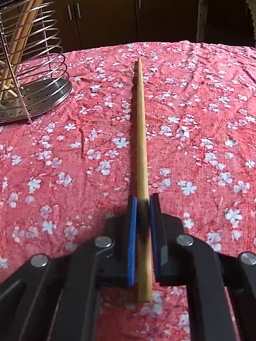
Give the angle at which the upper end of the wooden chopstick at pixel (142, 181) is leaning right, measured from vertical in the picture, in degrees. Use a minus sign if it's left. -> -1
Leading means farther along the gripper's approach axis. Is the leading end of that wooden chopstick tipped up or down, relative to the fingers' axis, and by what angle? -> 35° up
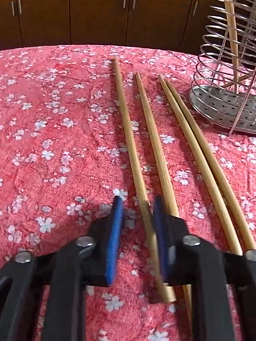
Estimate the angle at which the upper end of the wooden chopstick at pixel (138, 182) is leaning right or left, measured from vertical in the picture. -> 12° left
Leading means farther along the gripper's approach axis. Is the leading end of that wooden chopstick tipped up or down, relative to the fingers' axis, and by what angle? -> 38° up
